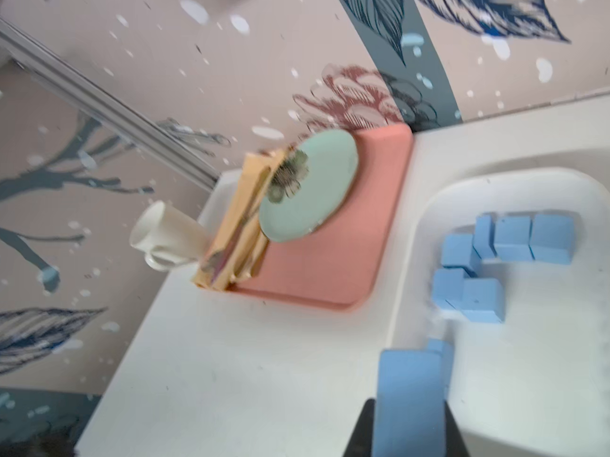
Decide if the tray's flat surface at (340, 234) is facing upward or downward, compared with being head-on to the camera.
Up.

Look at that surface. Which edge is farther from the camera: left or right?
Left.

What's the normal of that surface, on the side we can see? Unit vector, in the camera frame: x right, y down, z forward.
(-0.67, -0.47, -0.58)

